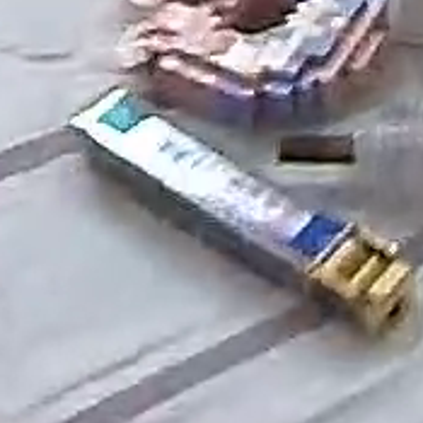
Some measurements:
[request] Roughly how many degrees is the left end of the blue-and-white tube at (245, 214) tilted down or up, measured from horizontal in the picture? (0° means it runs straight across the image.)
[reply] up by 30°
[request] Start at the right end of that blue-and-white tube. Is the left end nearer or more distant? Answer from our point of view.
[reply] more distant
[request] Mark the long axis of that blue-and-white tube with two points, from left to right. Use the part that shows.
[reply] (76, 110) and (419, 307)
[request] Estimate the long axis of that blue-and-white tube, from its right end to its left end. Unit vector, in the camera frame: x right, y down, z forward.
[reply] x=-0.76, y=-0.52, z=0.38
